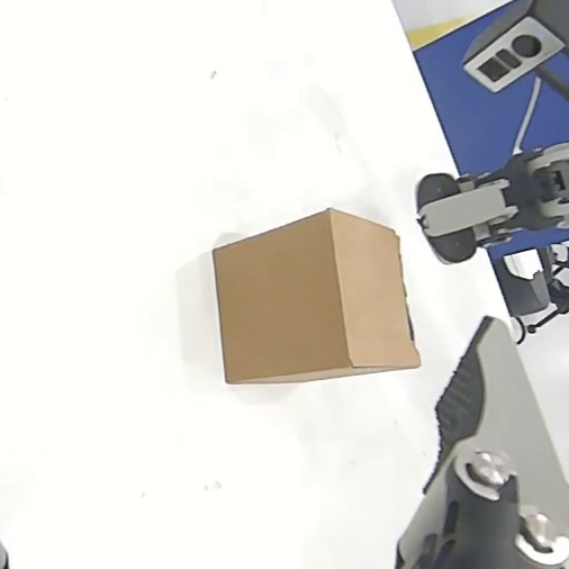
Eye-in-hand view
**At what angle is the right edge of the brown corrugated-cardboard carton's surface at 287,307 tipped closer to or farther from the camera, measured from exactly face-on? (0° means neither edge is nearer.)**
33° closer

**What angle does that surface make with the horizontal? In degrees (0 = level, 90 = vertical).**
88°

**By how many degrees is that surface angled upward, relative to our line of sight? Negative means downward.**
2

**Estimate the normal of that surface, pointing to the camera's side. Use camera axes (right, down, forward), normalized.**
[-0.56, -0.07, -0.83]

